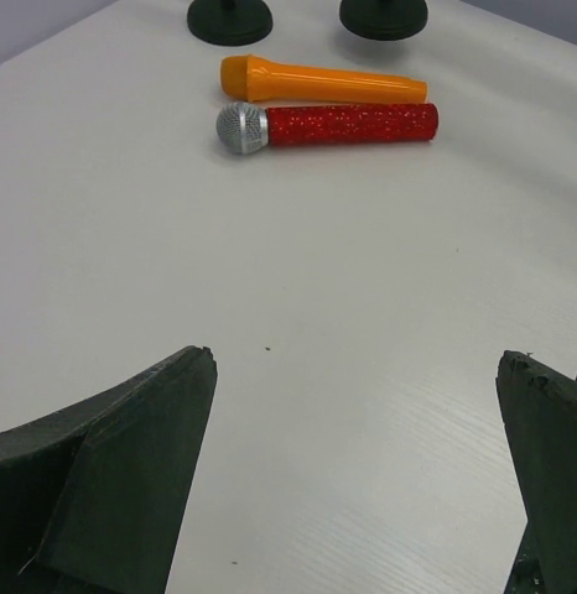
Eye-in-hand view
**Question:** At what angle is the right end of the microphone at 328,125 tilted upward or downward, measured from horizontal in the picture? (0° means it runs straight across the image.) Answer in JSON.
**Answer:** {"direction": "up", "degrees": 2}

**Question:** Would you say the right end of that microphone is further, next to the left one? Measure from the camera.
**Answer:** Yes

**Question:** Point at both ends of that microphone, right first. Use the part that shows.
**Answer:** 437,123 and 216,128

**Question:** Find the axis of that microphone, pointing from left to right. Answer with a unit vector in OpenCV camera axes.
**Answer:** (0.99, -0.11, 0.10)

